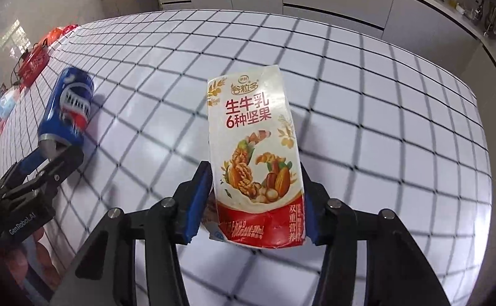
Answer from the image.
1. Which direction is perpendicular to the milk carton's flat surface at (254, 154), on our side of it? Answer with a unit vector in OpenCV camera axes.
(-0.18, -0.19, -0.97)
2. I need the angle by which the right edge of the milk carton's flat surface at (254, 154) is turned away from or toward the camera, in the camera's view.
8° toward.
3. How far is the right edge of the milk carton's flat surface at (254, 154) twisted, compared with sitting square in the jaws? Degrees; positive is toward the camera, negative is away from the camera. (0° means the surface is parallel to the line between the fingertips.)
10
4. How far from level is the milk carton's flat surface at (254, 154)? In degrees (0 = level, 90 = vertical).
13°.
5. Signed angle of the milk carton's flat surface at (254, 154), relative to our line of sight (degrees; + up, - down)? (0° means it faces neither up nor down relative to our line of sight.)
11
